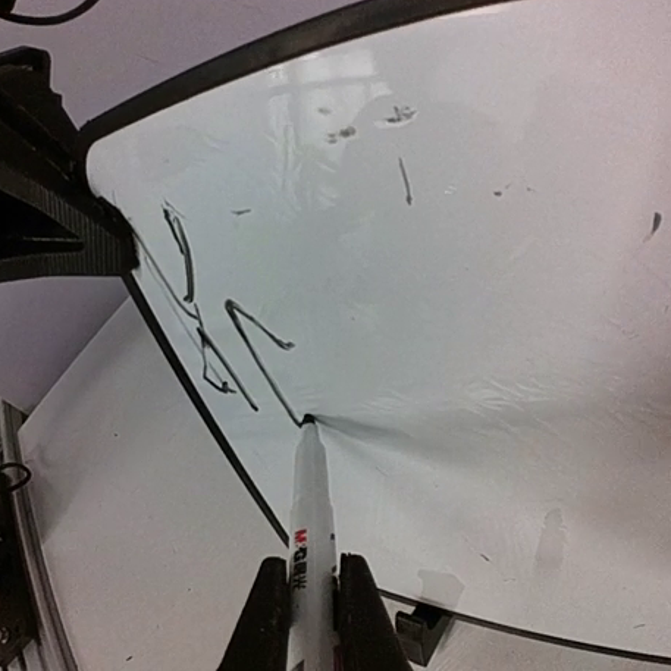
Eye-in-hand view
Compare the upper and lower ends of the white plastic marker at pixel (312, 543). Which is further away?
Upper.
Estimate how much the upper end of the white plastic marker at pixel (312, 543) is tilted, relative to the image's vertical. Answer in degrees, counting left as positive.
1
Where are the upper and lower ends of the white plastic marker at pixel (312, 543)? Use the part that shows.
(311, 416) and (314, 670)
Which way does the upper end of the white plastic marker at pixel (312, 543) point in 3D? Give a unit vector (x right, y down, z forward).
[-0.05, -0.40, 0.92]
